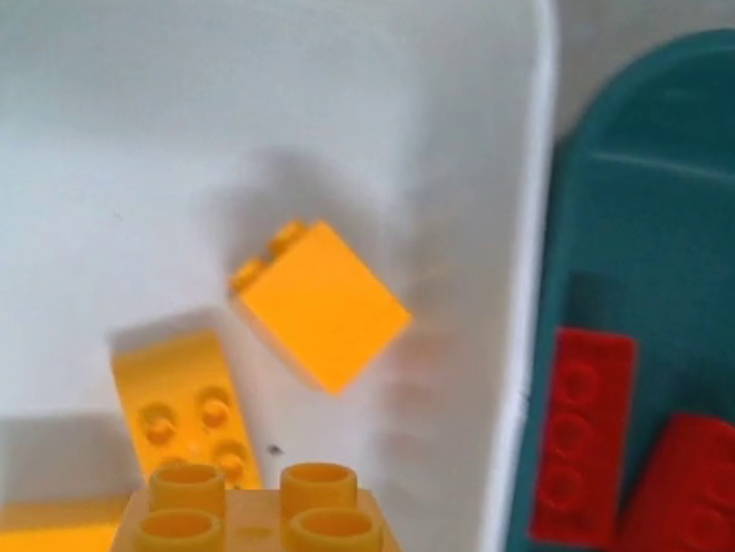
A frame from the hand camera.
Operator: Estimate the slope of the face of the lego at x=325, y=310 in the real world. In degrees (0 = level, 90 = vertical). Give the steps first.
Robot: Normal (right, down, forward): x=0.25, y=-0.09, z=-0.96
Up: x=0.27, y=-0.09, z=-0.96
Result: 1 degree
